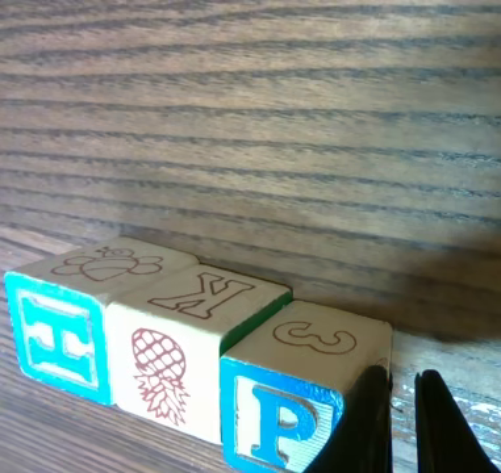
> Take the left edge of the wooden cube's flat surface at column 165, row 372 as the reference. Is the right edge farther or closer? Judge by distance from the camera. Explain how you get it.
Normal (right, down, forward): x=-0.58, y=0.26, z=-0.77
Result: Closer
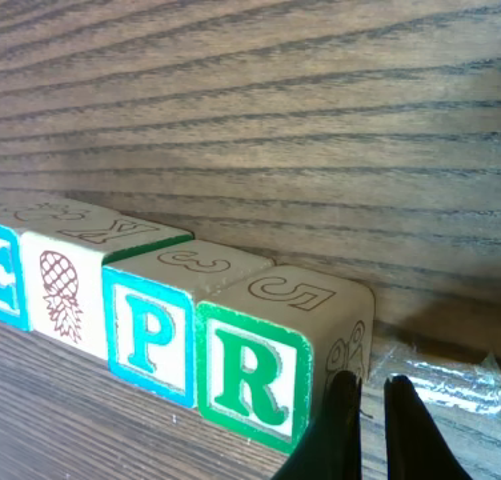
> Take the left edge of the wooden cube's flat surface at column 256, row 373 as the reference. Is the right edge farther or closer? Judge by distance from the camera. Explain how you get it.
Normal (right, down, forward): x=-0.62, y=0.20, z=-0.76
Result: Closer
